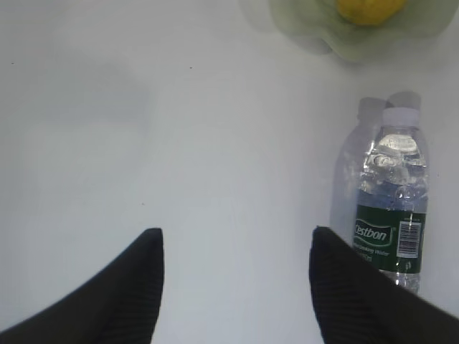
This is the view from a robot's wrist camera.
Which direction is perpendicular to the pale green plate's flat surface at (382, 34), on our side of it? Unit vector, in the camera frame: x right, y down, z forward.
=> x=-0.10, y=0.11, z=-0.99
